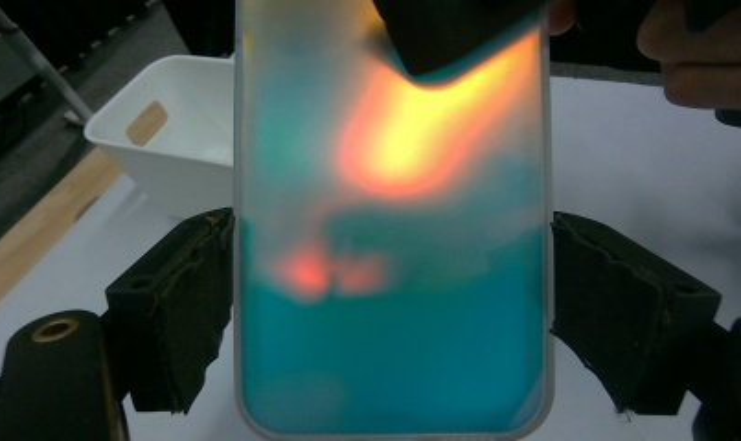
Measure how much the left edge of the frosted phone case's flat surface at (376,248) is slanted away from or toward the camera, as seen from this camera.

Toward the camera by 2°.

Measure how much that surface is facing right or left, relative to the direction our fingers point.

Left by 2°.

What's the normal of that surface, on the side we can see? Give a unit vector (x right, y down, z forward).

[0.01, -0.13, -0.99]

